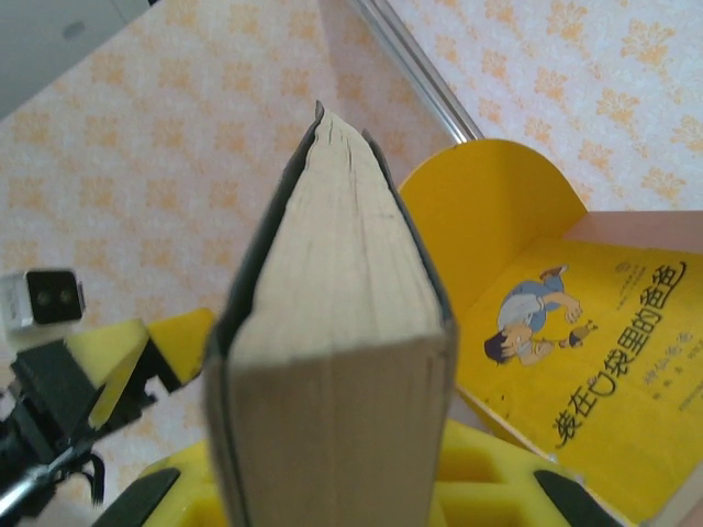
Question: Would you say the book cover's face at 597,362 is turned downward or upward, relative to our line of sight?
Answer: Up.

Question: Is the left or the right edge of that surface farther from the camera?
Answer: Left.

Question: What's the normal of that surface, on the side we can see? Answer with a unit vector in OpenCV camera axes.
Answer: (-0.67, -0.69, -0.25)

